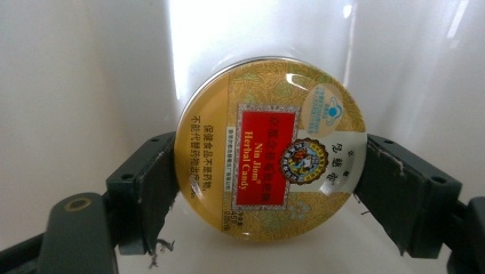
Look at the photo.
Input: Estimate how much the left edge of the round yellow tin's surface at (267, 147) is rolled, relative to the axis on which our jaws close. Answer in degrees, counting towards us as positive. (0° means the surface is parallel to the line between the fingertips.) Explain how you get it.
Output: Normal (right, down, forward): (0.04, 0.31, -0.95)
Line between the fingertips: (1.00, 0.01, 0.01)
Result: 2
